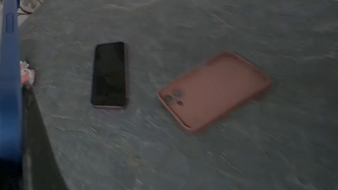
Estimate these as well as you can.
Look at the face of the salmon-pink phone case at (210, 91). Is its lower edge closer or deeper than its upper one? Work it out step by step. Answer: Normal (right, down, forward): (-0.16, -0.55, -0.82)
Result: Closer.
